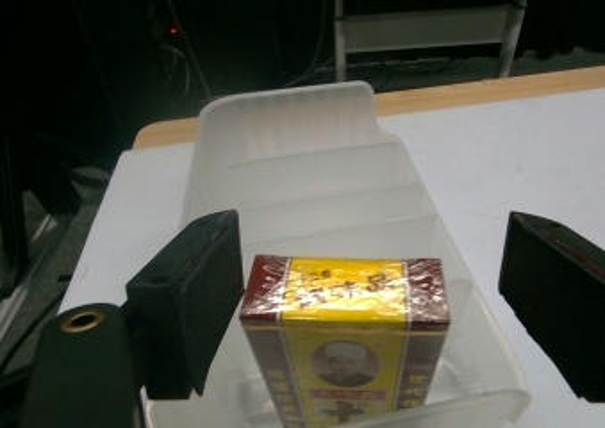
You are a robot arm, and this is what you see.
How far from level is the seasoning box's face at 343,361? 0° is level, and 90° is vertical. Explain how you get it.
Normal (right, down, forward): [-0.11, 0.62, -0.77]
Up: [-0.10, -0.72, -0.68]
Result: 85 degrees
